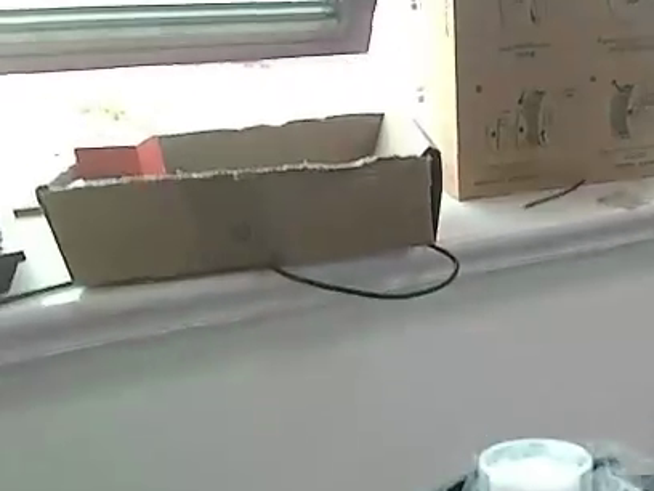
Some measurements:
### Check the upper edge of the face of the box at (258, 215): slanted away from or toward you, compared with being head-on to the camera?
toward

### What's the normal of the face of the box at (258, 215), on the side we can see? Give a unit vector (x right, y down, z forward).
[0.03, 0.45, -0.89]

